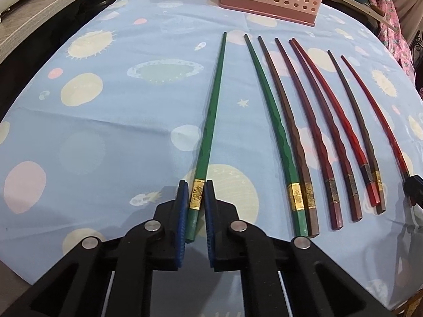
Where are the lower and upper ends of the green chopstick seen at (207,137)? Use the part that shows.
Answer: (187,242) and (225,32)
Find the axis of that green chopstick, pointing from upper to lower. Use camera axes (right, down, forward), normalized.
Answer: x=-0.14, y=0.87, z=-0.47
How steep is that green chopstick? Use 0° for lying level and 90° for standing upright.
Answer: 0 degrees
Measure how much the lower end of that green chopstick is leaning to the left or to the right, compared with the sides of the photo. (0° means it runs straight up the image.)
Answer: Left by 10 degrees
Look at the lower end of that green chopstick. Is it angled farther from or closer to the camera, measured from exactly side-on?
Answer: Closer
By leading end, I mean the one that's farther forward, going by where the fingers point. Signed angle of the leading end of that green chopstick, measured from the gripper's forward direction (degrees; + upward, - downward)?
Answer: 40
